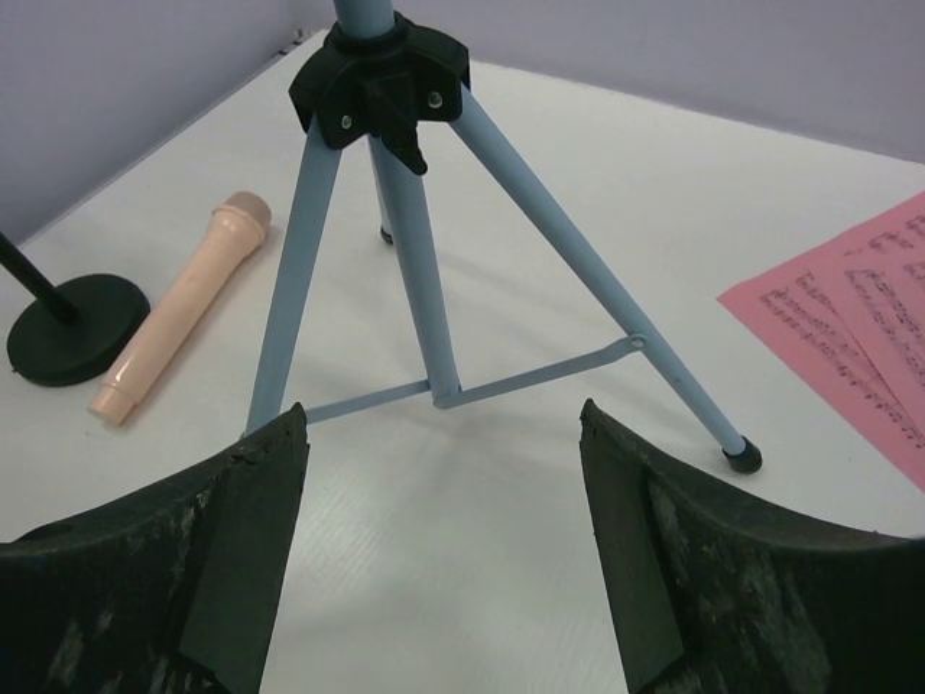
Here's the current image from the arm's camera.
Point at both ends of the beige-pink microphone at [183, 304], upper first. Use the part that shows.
[259, 197] and [102, 420]

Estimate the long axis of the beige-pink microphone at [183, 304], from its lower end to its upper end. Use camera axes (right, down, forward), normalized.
(0.32, -0.82, 0.48)

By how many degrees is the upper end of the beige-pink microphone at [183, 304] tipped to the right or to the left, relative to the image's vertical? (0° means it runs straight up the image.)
35 degrees right

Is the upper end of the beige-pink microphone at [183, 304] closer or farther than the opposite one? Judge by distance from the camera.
Farther

